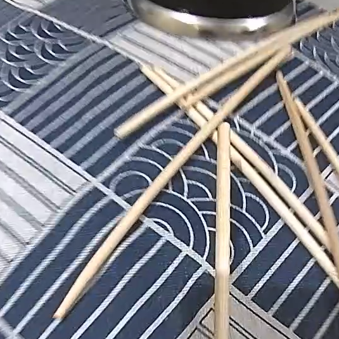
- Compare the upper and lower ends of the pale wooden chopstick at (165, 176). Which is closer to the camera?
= the lower end
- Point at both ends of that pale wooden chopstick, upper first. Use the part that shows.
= (289, 48) and (55, 318)
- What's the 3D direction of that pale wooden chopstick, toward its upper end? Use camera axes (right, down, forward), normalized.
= [0.57, -0.67, 0.48]
